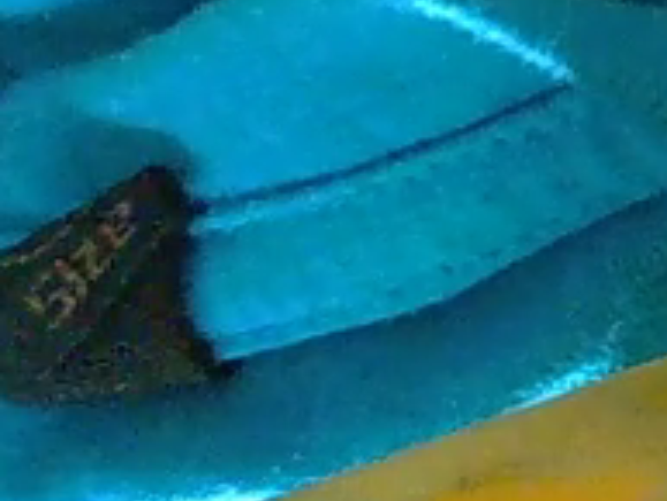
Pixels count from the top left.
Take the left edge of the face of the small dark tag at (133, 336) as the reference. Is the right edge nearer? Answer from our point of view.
yes
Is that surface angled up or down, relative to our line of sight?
down
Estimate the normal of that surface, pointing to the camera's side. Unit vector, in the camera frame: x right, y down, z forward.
(-0.23, 0.45, -0.86)
